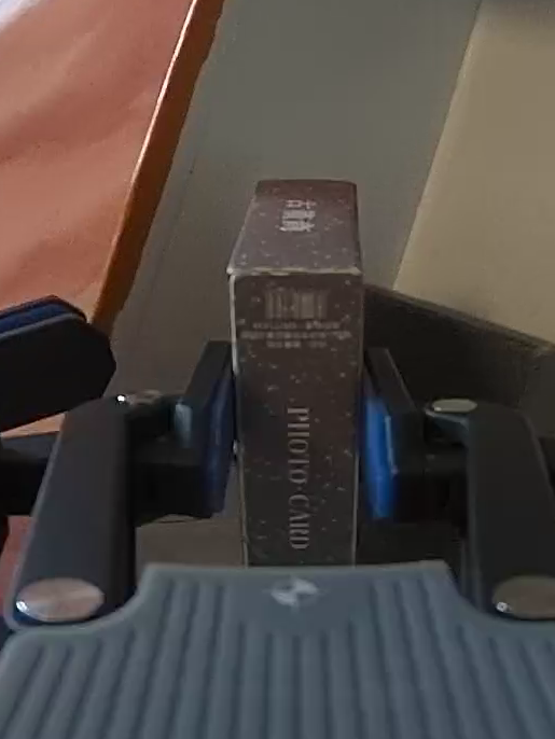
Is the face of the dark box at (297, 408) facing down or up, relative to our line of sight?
Down

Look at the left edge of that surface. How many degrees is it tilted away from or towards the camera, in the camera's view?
3 degrees away from the camera

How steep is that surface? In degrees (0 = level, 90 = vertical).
45 degrees

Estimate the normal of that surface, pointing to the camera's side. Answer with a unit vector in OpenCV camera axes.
(-0.07, 0.41, -0.91)

